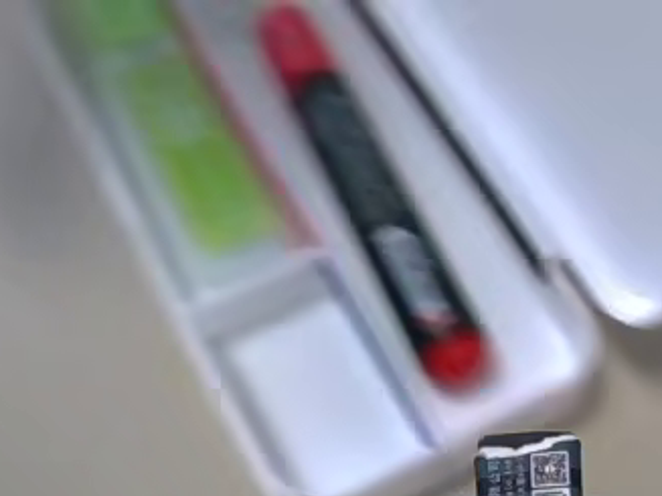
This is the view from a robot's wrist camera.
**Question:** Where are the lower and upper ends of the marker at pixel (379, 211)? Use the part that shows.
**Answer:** (470, 385) and (272, 7)

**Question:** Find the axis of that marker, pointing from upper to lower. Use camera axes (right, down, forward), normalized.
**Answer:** (0.36, 0.74, -0.57)

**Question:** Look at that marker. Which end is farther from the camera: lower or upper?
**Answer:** upper

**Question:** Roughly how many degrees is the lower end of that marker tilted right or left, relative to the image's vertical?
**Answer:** right by 28°

